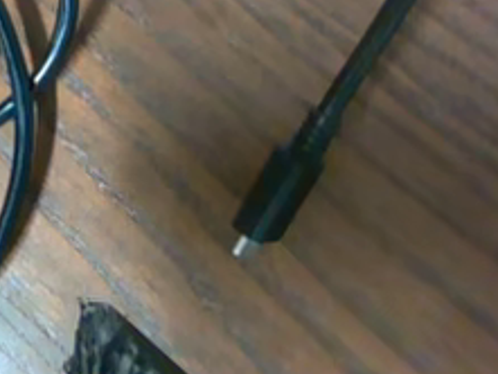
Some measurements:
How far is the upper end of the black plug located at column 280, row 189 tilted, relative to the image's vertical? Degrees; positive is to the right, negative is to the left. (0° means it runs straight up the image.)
33

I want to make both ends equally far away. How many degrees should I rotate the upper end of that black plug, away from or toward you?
Turn it toward me by 11°

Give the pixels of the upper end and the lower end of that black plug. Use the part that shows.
column 324, row 119 and column 237, row 256

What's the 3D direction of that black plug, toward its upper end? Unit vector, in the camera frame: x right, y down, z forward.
x=0.50, y=-0.85, z=0.17

